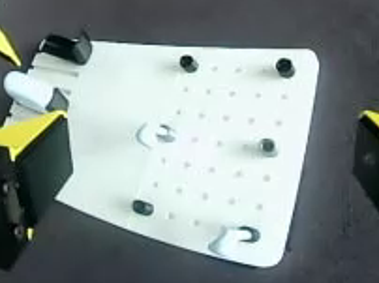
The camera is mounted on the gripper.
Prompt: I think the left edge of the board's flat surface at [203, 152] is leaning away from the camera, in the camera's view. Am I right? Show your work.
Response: Normal (right, down, forward): [-0.42, -0.31, -0.85]
Result: Yep.

